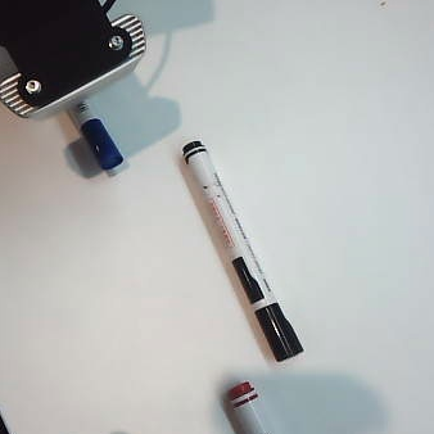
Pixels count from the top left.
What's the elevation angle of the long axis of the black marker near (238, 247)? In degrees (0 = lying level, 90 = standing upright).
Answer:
4 degrees
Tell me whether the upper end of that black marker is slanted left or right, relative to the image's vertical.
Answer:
left
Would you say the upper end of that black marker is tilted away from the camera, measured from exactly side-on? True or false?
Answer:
true
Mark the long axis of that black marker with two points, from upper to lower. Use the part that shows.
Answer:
(190, 142) and (288, 357)
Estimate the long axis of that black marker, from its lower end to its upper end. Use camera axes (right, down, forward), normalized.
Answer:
x=-0.39, y=-0.86, z=0.32
